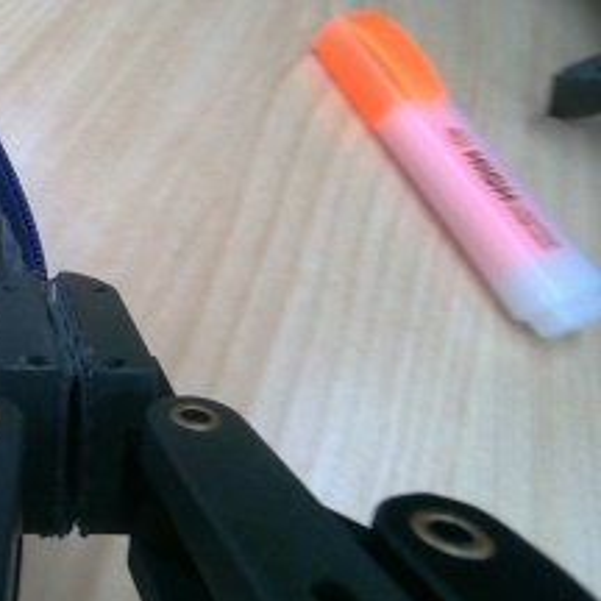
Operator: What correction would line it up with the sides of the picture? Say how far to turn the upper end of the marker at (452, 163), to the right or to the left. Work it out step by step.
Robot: Ends: upper (337, 15); lower (579, 326)
Result: Turn it 38 deg right
